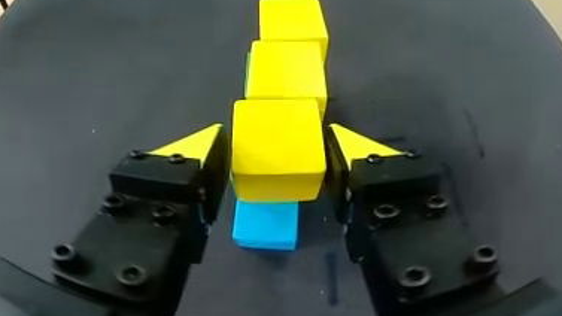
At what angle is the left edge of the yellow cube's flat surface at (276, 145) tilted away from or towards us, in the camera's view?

away from us by 4 deg

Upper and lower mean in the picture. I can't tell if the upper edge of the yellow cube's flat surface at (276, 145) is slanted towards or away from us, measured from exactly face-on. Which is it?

away from us

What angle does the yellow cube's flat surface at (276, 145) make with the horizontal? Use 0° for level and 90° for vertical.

3 deg

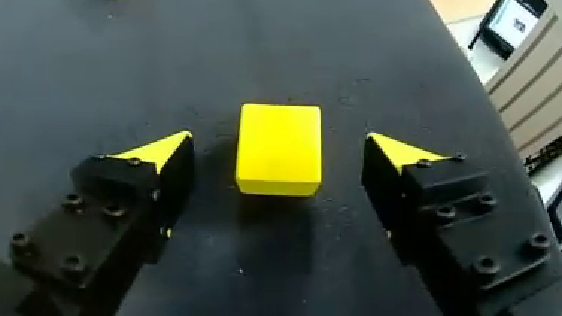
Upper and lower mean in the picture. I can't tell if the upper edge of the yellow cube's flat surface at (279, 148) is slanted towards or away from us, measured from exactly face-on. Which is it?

away from us

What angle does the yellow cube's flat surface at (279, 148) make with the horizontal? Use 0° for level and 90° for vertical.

1 deg

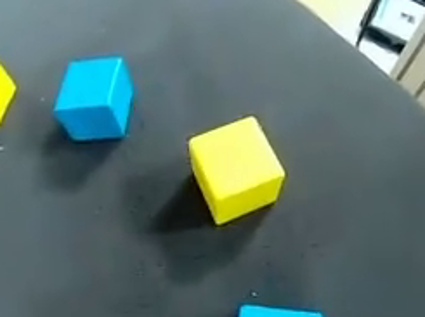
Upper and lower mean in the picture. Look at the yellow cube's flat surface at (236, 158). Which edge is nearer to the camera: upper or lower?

the lower edge

